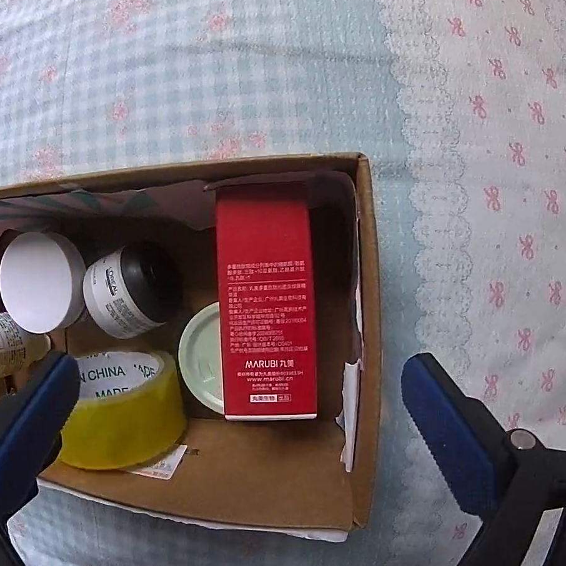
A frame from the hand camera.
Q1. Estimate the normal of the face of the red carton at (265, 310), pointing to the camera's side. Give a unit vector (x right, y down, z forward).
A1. (-0.04, 0.00, -1.00)

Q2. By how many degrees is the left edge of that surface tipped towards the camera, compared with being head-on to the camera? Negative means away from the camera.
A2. -5

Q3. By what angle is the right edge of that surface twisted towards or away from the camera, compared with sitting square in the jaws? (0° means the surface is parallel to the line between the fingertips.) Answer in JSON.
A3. {"direction": "towards", "degrees": 9}

